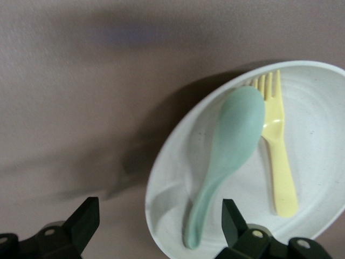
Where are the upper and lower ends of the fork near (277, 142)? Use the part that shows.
(268, 72) and (286, 217)
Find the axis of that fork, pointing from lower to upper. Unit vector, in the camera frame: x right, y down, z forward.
(-0.33, -0.83, -0.45)
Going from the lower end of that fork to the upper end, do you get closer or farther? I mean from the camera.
Closer.
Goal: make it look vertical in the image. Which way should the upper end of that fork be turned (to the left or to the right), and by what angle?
Turn it 7° right.
